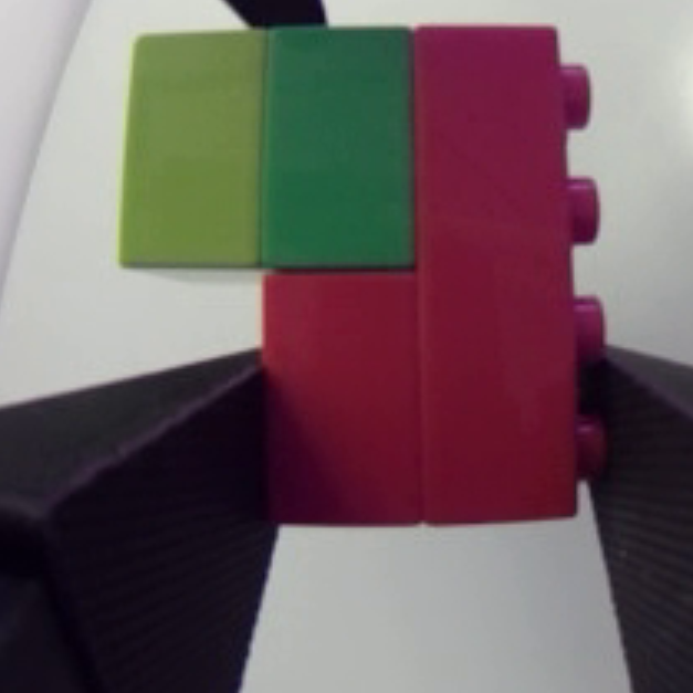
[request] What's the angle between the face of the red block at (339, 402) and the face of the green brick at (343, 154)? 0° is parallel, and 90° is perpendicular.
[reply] 6°
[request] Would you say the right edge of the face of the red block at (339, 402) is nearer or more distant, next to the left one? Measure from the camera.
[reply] Nearer
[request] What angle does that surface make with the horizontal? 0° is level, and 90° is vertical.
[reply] 40°
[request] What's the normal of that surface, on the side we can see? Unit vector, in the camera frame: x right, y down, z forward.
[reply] x=-0.16, y=0.06, z=-0.99
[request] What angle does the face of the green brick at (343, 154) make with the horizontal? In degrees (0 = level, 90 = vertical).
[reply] 45°
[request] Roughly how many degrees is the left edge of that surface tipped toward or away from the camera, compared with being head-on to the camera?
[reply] Away from the camera by 4°
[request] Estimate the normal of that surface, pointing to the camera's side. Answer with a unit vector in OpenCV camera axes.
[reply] x=-0.06, y=0.04, z=-1.00
